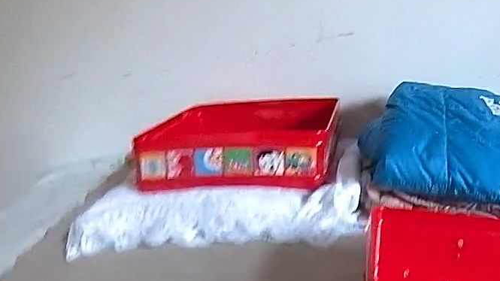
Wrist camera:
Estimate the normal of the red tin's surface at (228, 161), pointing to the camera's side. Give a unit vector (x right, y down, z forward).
[-0.23, 0.13, -0.96]
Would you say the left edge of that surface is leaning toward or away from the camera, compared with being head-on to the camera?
Away
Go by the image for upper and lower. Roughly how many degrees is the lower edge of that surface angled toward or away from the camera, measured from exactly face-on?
11° away
